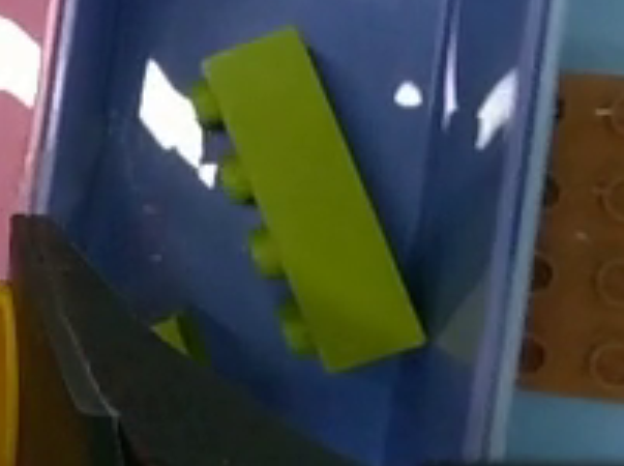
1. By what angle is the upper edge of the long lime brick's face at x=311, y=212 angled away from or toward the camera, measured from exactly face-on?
toward by 3 deg
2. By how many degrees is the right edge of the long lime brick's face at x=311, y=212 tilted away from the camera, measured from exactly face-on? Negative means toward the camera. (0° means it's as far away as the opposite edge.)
3
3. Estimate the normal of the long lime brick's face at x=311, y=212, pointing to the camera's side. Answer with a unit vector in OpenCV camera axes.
x=0.05, y=0.06, z=-1.00
